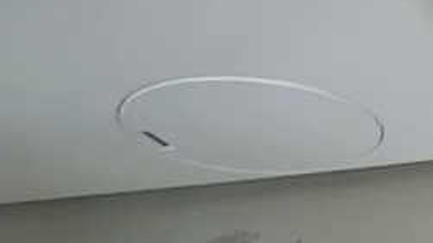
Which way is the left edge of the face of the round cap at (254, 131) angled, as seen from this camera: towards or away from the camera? Away
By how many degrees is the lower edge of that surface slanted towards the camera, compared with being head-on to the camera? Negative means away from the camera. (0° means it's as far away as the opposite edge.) -65
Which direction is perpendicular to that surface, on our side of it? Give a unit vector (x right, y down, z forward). x=-0.17, y=0.89, z=-0.42
